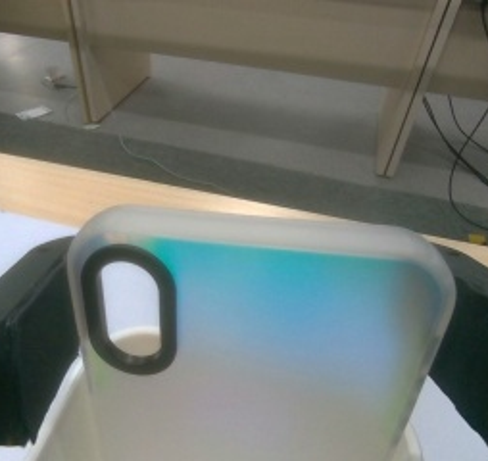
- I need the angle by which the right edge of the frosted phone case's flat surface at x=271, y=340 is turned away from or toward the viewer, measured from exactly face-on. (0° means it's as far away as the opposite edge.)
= 4 deg away
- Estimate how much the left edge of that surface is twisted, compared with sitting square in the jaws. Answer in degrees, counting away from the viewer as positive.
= 5
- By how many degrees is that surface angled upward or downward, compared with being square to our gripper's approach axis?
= 8 deg down
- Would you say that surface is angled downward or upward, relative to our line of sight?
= down
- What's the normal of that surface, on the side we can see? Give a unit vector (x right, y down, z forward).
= [0.00, 0.44, -0.90]
